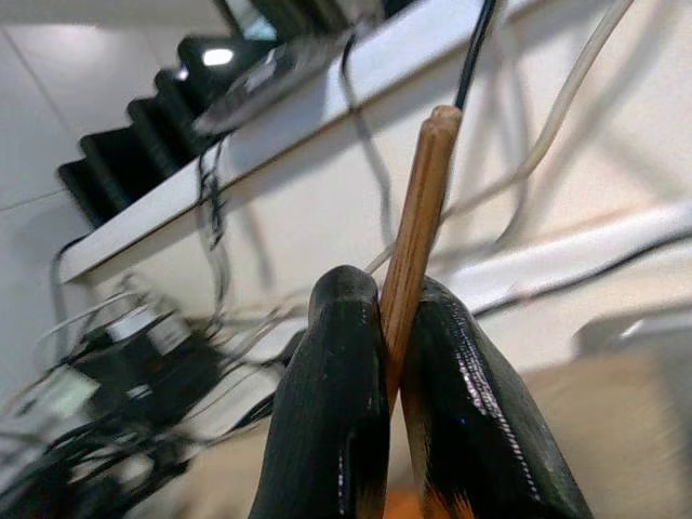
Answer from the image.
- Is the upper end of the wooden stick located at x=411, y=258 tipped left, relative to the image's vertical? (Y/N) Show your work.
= Ends: upper x=443, y=105; lower x=379, y=410
Result: N
